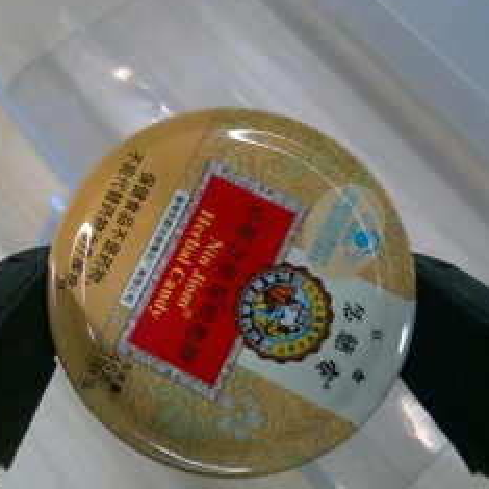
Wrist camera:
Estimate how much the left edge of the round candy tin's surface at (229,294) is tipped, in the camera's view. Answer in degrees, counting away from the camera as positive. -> -5
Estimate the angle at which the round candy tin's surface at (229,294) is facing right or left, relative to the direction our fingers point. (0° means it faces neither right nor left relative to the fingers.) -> 2° left
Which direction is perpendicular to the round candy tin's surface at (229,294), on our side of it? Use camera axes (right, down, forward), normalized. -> x=0.13, y=-0.11, z=-0.99
